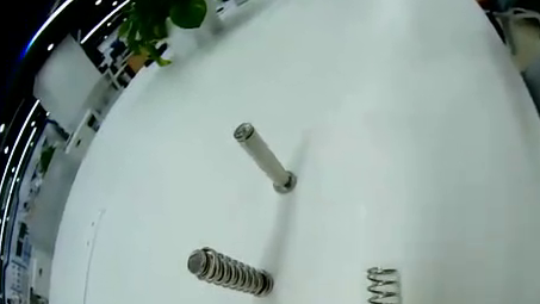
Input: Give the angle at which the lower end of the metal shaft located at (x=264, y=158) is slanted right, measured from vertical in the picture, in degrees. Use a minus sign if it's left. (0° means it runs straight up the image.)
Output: 39
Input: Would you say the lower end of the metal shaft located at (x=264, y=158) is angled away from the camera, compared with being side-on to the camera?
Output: yes
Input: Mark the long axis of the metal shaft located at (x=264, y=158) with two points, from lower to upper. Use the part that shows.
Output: (x=291, y=190) and (x=239, y=125)
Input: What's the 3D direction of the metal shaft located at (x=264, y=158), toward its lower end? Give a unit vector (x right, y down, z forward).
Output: x=0.45, y=0.58, z=0.67
